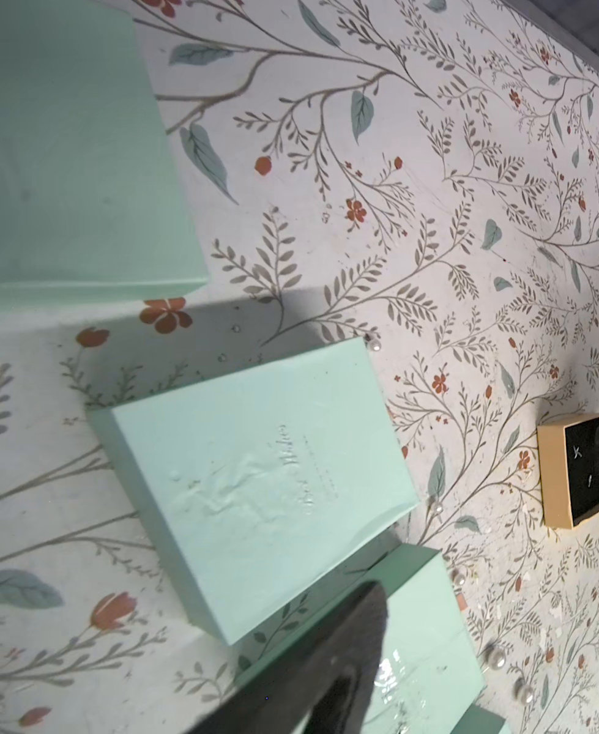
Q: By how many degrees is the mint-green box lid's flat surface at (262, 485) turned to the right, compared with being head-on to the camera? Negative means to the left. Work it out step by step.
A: Normal (right, down, forward): (0.40, -0.10, -0.91)
Result: 21
